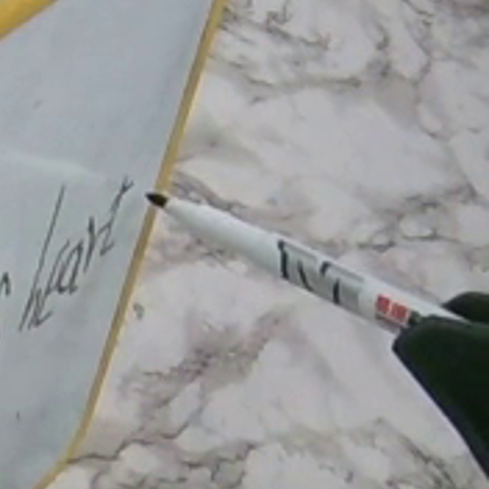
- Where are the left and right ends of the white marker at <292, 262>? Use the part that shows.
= <148, 195> and <451, 334>
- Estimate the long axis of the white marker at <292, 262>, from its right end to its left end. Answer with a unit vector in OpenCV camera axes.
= (-0.84, -0.47, 0.26)
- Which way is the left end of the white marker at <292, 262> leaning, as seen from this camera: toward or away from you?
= Away
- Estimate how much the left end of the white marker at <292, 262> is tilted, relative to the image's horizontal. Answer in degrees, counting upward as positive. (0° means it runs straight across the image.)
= 25
